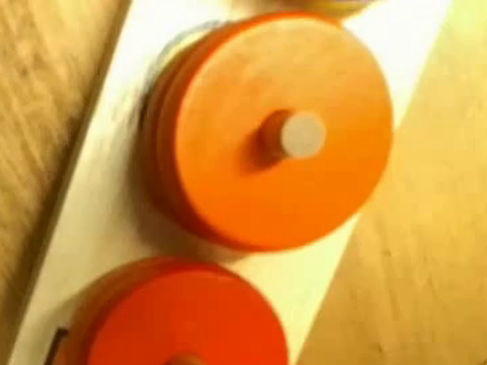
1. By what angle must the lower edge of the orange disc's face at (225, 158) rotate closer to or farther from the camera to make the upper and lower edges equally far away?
turn it 1 degree closer to the camera
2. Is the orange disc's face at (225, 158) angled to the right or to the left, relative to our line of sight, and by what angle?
15 degrees to the right
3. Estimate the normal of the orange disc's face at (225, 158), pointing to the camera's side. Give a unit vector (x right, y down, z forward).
(0.27, 0.04, -0.96)
